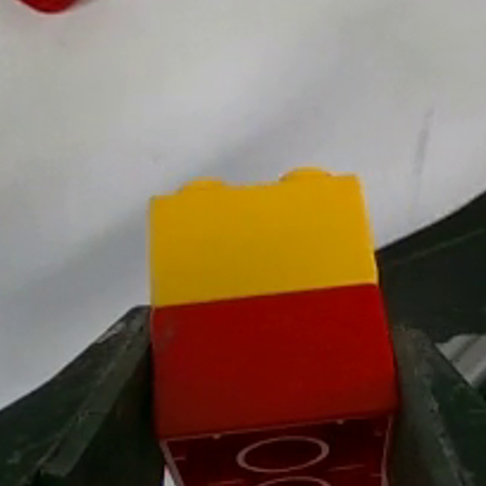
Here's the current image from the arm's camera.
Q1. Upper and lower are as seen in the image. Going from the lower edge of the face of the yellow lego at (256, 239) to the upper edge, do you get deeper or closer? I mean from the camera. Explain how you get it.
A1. Normal (right, down, forward): x=-0.10, y=-0.52, z=-0.85
Result: Deeper.

